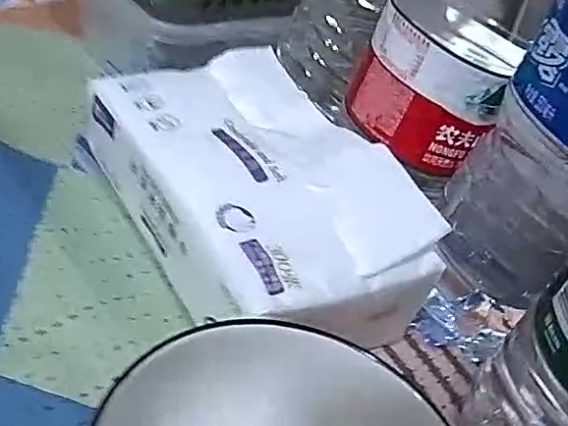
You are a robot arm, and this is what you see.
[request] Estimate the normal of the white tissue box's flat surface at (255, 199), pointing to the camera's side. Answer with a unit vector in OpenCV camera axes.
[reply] [0.22, -0.69, -0.69]
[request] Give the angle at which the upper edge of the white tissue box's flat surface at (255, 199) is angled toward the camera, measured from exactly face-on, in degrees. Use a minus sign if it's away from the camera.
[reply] -45
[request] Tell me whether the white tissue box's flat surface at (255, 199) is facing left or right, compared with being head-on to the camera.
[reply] right
